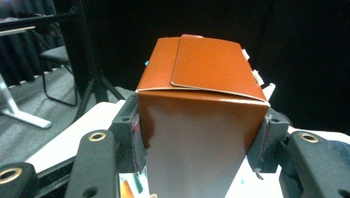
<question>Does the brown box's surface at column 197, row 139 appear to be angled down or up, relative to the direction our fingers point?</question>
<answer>down</answer>
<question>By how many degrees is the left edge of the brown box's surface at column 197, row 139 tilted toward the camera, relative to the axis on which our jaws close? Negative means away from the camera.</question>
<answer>-3</answer>
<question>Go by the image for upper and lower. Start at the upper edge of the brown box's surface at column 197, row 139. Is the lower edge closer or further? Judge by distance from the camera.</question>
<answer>further</answer>
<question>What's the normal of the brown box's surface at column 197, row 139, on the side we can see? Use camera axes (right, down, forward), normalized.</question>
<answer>x=-0.06, y=0.56, z=-0.83</answer>
